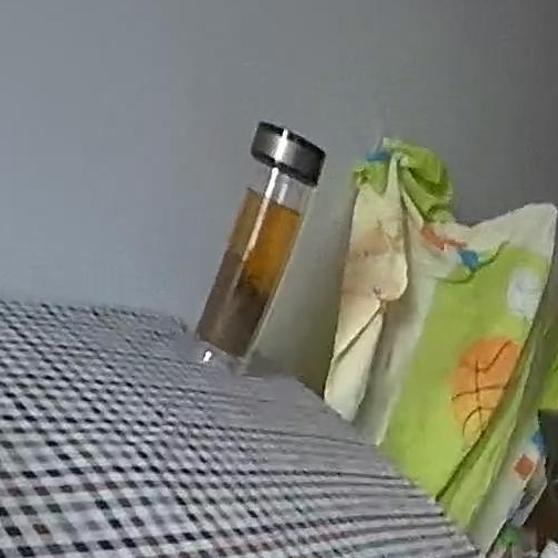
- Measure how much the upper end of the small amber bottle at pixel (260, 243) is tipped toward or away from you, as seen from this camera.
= Toward by 3 degrees.
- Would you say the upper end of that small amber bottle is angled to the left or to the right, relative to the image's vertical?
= Right.
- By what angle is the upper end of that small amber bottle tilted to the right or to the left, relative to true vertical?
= Left by 1 degree.
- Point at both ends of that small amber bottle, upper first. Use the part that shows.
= (294, 132) and (219, 352)
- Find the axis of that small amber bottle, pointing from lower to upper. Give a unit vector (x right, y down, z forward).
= (0.41, -0.91, -0.09)
